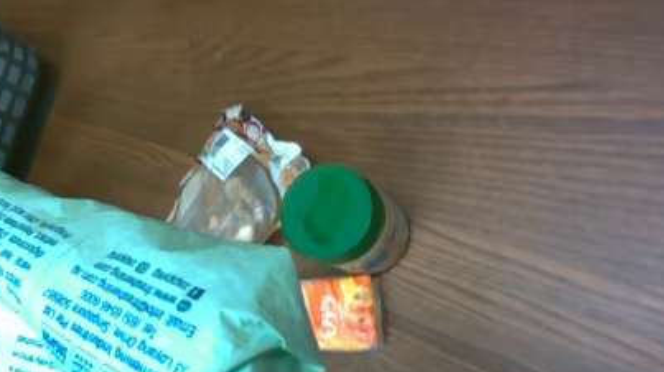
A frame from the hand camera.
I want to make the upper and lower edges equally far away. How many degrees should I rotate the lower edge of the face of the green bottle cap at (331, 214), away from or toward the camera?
Turn it away from the camera by 13 degrees
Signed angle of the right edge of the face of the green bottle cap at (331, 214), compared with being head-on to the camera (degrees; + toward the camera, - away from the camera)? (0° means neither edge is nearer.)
22
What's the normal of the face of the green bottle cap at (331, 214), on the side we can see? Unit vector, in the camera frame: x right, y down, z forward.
[-0.36, -0.25, -0.90]
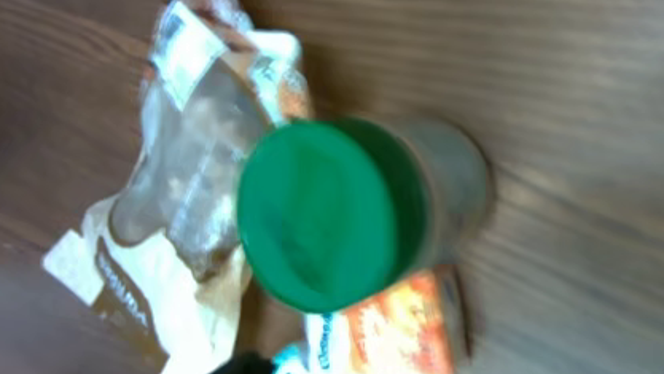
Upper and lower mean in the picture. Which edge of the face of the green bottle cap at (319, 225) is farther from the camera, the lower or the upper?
The lower edge
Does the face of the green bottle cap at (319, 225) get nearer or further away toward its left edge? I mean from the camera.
Further away
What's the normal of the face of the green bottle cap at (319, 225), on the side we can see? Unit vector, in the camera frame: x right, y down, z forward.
[-0.60, 0.13, -0.79]
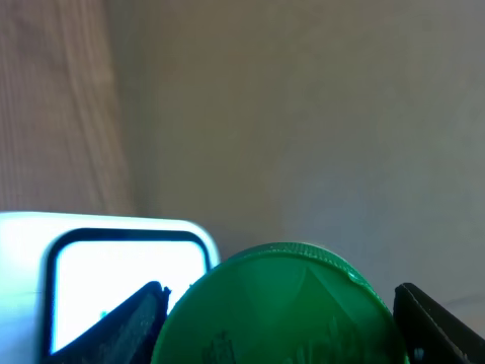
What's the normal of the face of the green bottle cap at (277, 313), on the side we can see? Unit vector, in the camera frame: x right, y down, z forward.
[-0.14, -0.03, -0.99]
